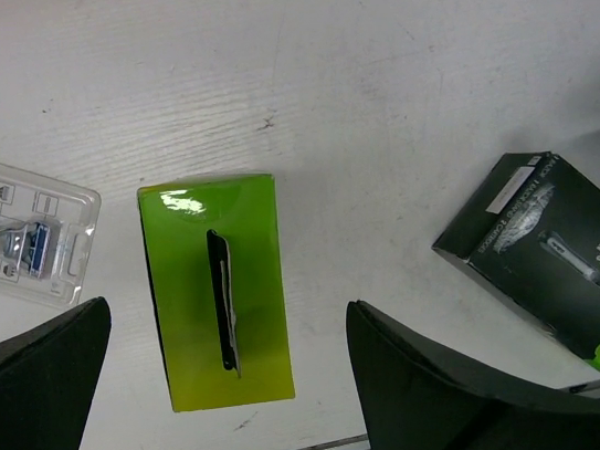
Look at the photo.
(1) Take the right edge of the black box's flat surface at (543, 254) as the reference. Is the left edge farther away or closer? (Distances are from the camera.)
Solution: closer
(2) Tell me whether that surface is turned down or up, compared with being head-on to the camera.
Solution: down
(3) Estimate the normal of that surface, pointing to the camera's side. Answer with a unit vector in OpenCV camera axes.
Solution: (0.16, 0.14, -0.98)
